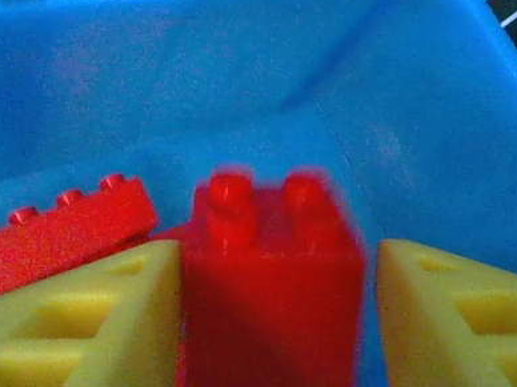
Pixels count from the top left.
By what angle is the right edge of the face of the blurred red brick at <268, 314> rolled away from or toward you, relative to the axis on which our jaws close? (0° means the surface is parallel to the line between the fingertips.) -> 1° away
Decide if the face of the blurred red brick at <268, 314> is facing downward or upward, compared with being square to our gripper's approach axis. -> up
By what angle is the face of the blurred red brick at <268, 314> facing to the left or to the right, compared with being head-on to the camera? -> 0°
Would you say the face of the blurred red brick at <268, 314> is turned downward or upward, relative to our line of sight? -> down
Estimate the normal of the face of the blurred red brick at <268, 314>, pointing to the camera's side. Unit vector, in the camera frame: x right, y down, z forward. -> [-0.01, 0.44, -0.90]
